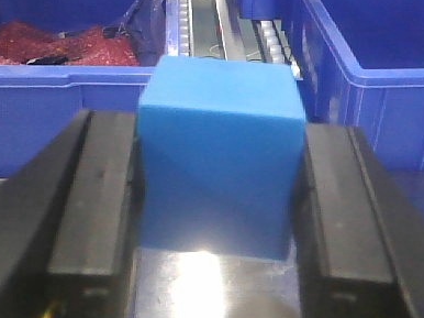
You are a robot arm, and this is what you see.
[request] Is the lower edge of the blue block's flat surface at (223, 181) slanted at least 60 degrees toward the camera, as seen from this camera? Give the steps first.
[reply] Normal (right, down, forward): x=-0.04, y=0.65, z=-0.76
Result: no
